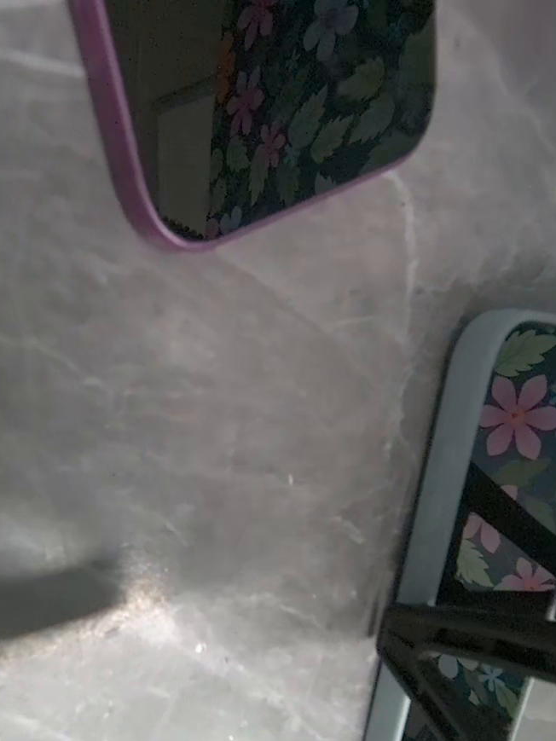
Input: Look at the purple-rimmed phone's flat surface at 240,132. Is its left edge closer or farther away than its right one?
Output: closer
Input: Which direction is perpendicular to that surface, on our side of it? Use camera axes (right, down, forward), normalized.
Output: [0.65, 0.04, -0.76]
